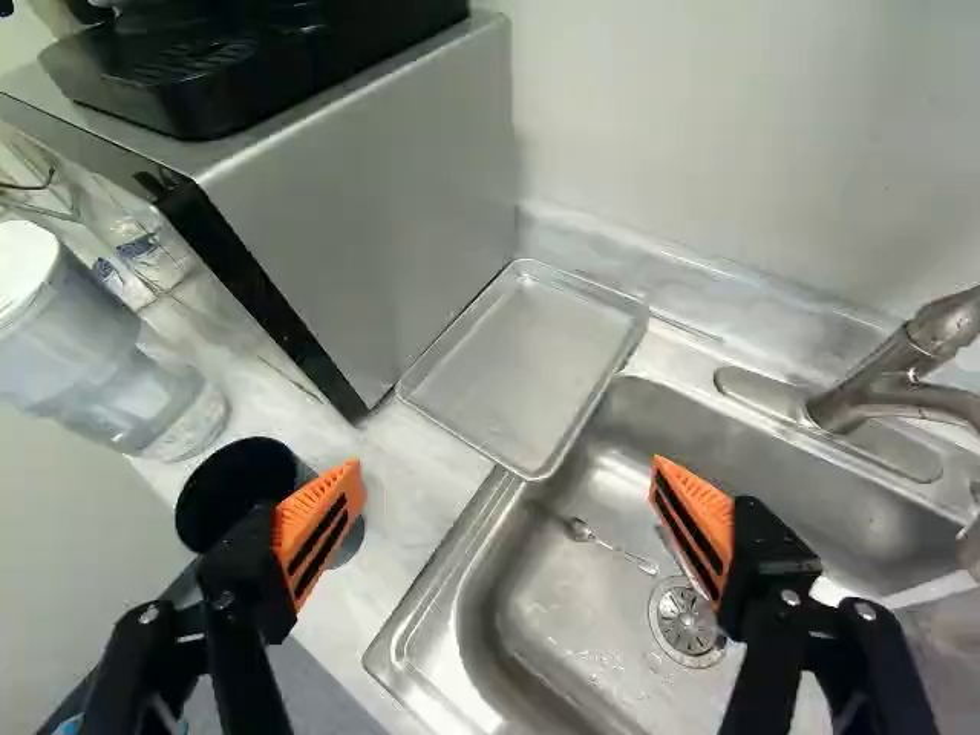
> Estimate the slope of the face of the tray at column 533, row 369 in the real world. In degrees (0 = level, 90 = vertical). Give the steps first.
Normal (right, down, forward): [-0.08, -0.58, -0.81]
Up: [-0.07, -0.55, -0.83]
Result: 2 deg
